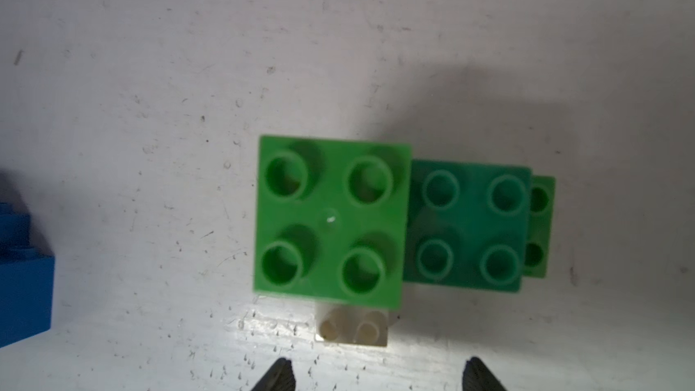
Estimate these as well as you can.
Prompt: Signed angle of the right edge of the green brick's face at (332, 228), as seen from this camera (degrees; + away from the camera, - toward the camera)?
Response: -14

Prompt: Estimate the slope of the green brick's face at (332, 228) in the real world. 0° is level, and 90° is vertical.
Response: 1°

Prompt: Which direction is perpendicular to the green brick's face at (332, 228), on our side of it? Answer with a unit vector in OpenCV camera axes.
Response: [-0.19, 0.00, -0.98]

